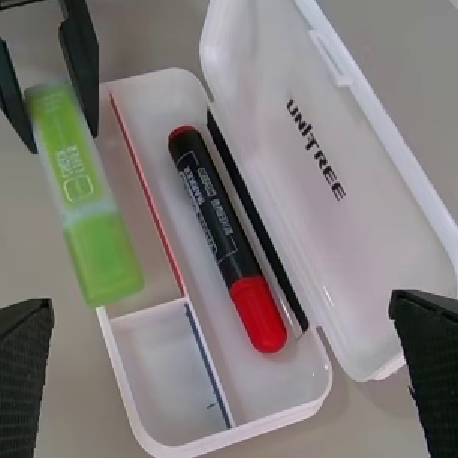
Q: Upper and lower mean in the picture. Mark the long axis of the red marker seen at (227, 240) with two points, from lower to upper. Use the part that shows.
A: (275, 352) and (179, 128)
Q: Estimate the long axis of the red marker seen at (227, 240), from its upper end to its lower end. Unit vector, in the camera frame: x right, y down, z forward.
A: (0.36, 0.83, -0.43)
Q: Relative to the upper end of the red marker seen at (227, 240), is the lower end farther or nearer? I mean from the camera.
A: Nearer.
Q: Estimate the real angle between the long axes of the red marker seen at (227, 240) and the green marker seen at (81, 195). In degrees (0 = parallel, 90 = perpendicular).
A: 2 degrees.
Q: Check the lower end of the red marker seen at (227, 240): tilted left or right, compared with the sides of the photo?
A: Right.
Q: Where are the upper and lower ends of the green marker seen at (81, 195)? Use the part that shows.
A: (48, 84) and (114, 301)
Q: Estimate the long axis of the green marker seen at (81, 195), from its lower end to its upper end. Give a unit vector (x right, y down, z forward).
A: (-0.35, -0.85, 0.40)
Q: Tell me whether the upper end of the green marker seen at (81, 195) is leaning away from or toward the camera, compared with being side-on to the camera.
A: Away.
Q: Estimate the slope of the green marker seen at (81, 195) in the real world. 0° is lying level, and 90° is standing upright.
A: 4 degrees.
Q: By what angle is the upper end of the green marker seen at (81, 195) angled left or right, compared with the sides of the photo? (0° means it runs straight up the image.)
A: Left by 17 degrees.
